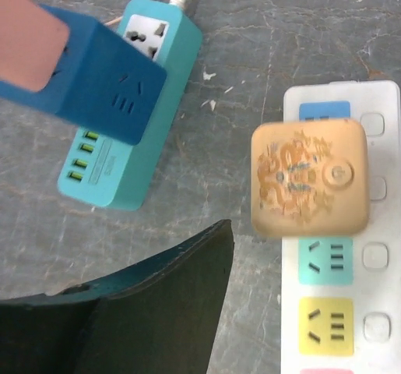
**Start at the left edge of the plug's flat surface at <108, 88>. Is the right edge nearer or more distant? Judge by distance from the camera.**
More distant

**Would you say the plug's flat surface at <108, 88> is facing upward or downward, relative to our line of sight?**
Down

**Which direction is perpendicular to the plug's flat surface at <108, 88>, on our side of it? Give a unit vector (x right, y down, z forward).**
[0.77, 0.30, -0.56]

